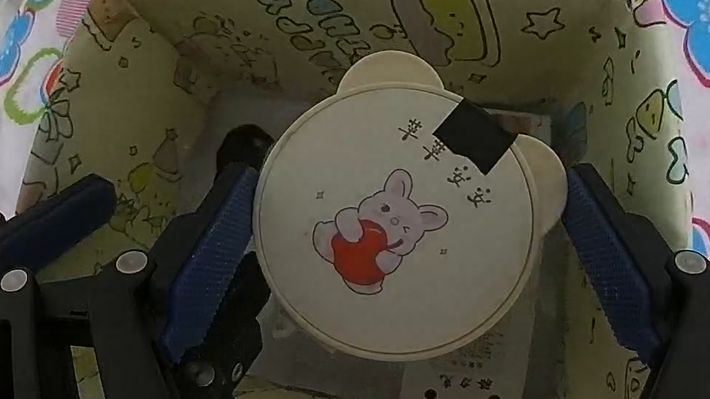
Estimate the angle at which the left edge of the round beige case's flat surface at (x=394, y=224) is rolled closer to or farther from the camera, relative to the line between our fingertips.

1 deg farther.

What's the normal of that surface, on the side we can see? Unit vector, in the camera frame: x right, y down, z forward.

x=-0.13, y=-0.02, z=-0.99

